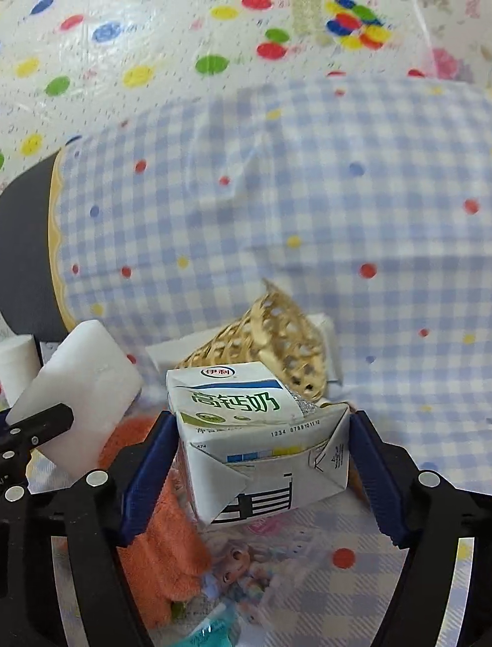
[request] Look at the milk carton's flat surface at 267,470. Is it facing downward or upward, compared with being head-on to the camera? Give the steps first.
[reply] Normal (right, down, forward): x=0.21, y=0.11, z=-0.97
Result: Down
